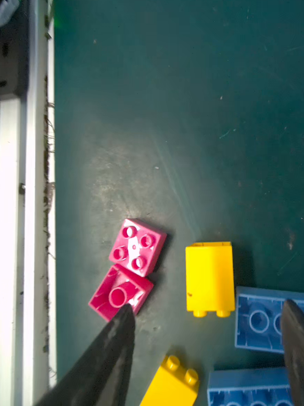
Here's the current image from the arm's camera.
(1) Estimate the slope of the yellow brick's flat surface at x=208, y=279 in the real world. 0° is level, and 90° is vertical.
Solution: 2 degrees.
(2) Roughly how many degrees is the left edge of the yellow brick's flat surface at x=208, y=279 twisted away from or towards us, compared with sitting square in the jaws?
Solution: Away by 8 degrees.
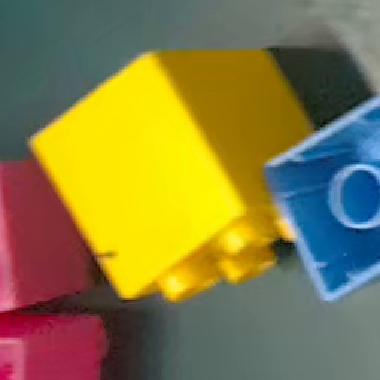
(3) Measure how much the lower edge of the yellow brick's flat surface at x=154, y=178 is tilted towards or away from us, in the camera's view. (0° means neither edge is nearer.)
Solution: Away by 9 degrees.
